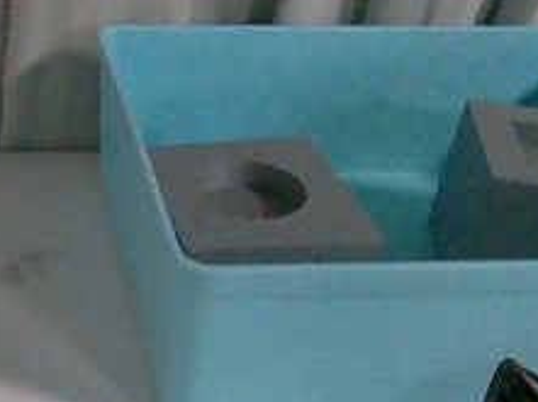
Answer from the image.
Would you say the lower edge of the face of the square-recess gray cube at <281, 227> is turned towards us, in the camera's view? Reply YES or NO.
YES
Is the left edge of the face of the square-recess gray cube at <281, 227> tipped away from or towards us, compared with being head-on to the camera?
Towards
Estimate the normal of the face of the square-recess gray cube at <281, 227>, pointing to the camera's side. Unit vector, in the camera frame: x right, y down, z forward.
[0.14, -0.83, -0.55]
